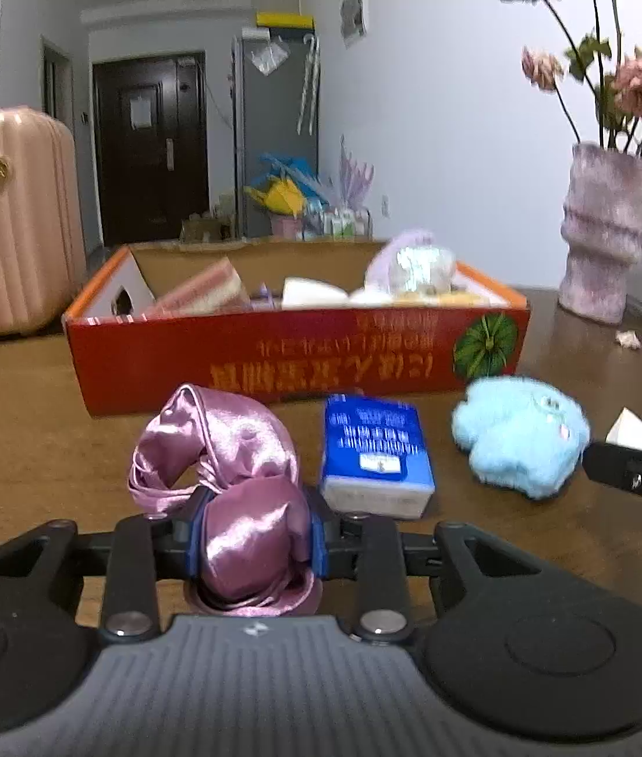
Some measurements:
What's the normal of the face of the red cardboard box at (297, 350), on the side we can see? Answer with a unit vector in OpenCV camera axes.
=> x=0.23, y=0.52, z=-0.82
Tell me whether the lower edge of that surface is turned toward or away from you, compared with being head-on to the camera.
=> away from me
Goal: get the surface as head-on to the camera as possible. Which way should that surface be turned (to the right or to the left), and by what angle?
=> turn it 12 deg to the left
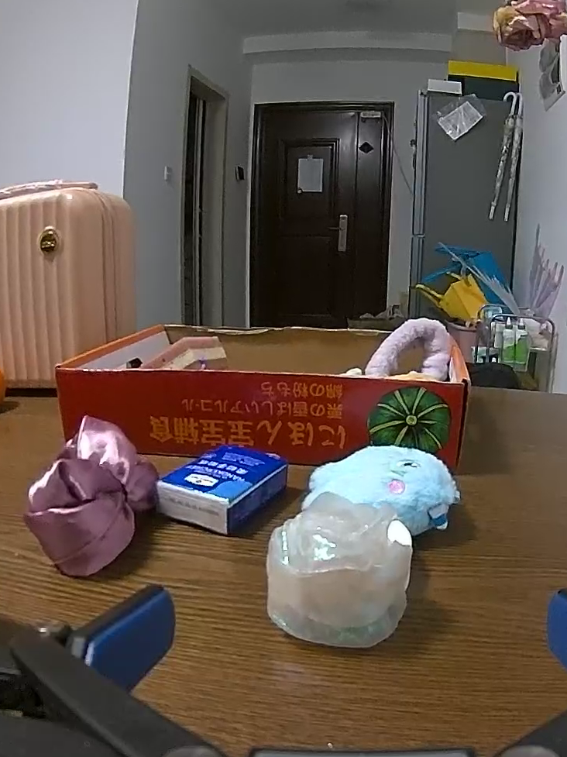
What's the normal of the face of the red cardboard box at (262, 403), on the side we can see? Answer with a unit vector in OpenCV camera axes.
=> x=-0.21, y=0.27, z=-0.94
